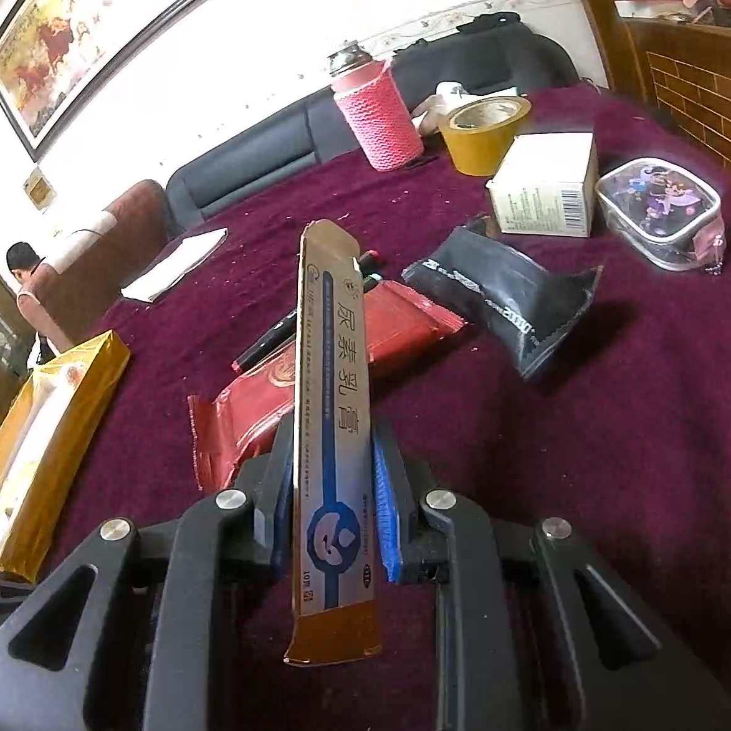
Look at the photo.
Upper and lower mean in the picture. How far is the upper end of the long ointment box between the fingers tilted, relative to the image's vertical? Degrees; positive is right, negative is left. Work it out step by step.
Ends: upper x=331, y=220; lower x=336, y=666
Result: -1

